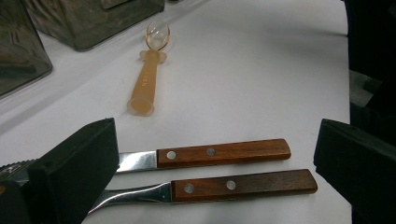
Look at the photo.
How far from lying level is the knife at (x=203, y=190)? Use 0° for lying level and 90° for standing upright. 4°.
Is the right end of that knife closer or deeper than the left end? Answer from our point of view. Deeper.
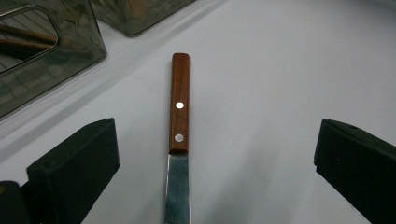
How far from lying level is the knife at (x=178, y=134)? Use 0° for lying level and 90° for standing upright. 5°.
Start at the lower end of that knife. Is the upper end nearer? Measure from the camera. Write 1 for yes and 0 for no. 0
